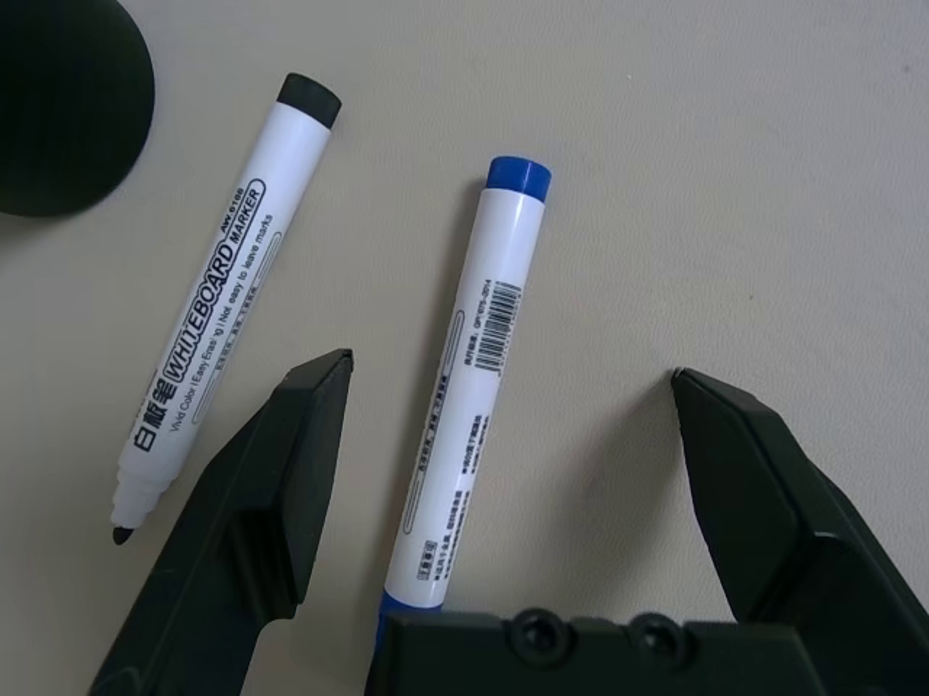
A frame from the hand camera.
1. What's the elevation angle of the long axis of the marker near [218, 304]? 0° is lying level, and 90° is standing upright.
0°
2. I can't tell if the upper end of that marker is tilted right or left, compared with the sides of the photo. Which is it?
right
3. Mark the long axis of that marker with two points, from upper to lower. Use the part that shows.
[317, 83] and [115, 542]
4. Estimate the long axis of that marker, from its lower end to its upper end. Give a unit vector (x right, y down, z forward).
(0.43, -0.90, -0.05)
